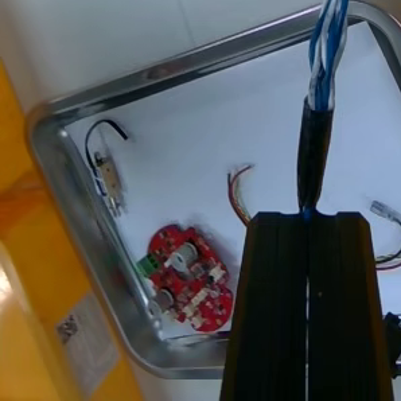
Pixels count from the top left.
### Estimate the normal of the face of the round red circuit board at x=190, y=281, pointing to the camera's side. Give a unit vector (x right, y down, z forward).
[-0.63, 0.44, -0.64]

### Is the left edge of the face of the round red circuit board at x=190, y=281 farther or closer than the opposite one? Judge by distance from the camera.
Farther.

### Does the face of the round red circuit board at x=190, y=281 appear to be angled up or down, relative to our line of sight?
Down.

